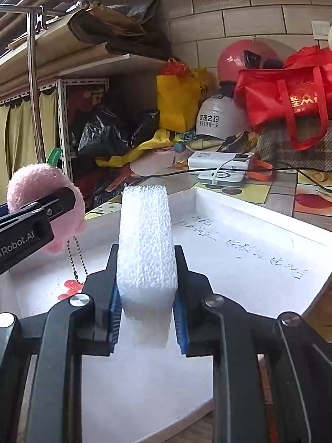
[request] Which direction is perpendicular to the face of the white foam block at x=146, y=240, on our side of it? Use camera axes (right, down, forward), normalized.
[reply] x=0.01, y=-0.68, z=-0.73
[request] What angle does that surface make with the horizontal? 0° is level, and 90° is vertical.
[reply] 19 deg
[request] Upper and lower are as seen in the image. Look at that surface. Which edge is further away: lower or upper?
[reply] Upper
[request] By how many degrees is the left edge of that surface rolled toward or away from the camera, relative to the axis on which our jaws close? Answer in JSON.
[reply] {"direction": "away", "degrees": 3}
